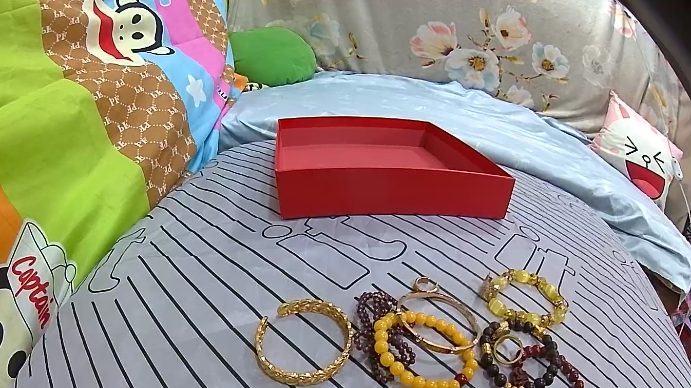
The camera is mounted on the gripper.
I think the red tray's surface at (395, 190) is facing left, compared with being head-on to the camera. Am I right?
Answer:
nope
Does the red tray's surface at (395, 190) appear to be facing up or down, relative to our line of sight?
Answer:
down
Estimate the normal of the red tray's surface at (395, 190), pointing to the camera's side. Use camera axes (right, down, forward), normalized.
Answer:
x=0.16, y=0.45, z=-0.88
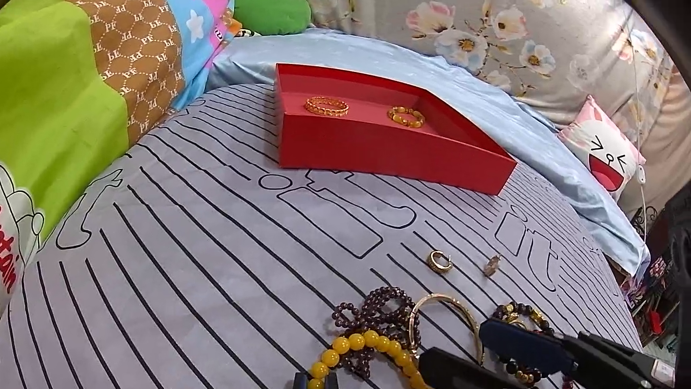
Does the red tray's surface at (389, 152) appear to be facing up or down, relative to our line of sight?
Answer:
down
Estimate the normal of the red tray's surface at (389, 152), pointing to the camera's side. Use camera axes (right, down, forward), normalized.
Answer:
x=0.20, y=0.62, z=-0.76
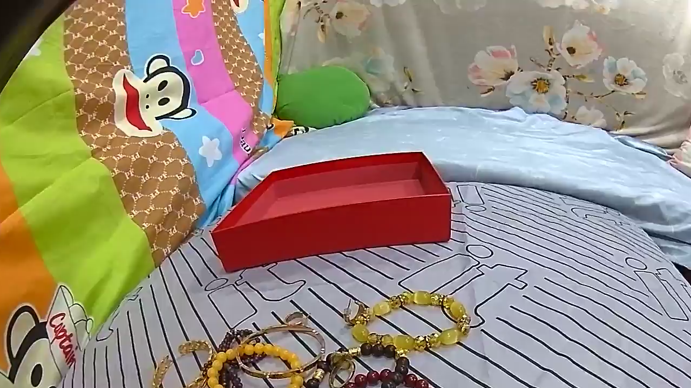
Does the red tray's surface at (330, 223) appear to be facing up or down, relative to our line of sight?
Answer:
down
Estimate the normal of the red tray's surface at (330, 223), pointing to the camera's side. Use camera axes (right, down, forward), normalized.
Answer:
x=-0.07, y=0.34, z=-0.94
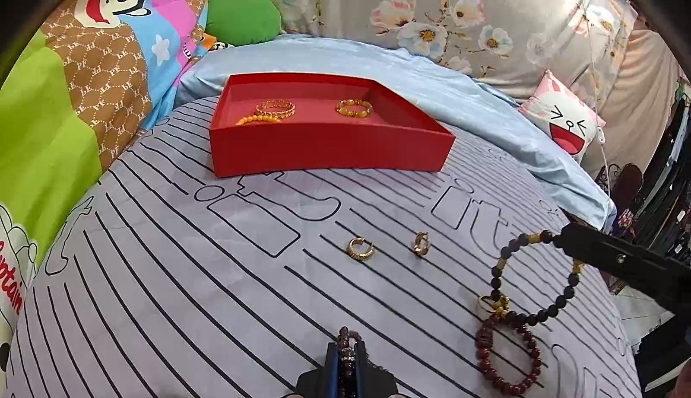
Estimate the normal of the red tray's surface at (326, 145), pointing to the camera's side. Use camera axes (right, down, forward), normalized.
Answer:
x=0.29, y=0.64, z=-0.71
